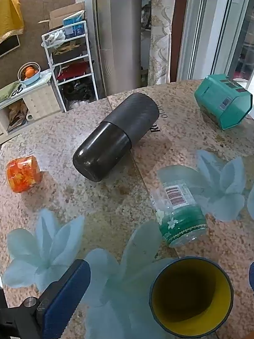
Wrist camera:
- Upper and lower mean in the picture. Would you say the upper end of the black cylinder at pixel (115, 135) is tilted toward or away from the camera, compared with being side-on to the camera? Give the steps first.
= Ends: upper (151, 98); lower (83, 176)
Axis, lower to upper (right, down, forward): (0.56, -0.76, 0.32)
Result: Away.
